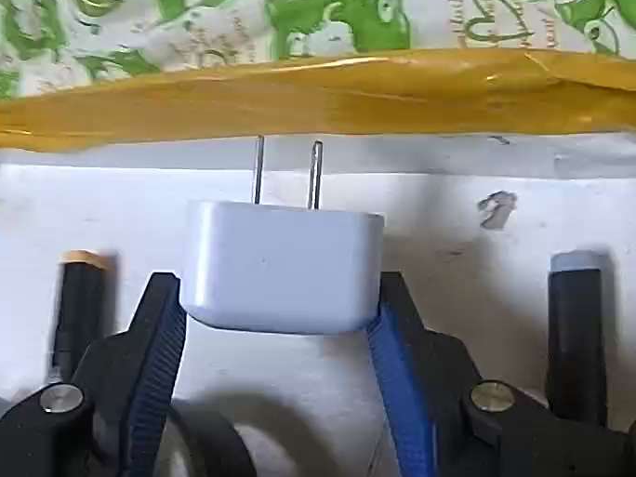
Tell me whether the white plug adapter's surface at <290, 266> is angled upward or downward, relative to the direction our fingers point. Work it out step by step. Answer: Normal (right, down, forward): x=0.10, y=-0.10, z=-0.99
Fingers: x=-0.07, y=-0.42, z=0.90
Result: Up
